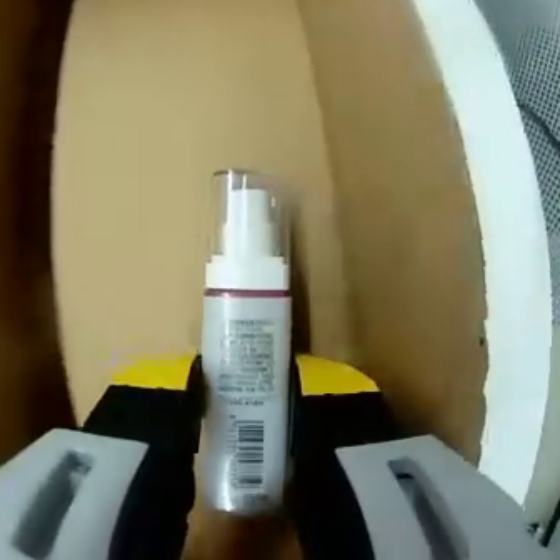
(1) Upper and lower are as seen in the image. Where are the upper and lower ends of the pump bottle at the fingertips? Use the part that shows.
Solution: (250, 171) and (243, 516)
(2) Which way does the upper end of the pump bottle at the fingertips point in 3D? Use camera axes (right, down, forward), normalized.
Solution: (-0.01, -0.98, 0.21)
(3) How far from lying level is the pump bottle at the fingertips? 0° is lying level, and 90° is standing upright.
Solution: 15 degrees
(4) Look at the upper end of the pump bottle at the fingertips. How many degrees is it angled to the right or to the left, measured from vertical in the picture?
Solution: right by 1 degree
